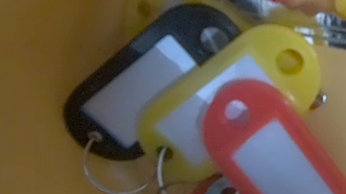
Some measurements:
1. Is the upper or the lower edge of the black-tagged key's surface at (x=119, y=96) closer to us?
The upper edge
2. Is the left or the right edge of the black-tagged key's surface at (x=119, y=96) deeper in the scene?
The left edge
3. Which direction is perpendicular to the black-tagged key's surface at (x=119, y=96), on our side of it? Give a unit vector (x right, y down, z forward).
(-0.37, 0.32, -0.87)
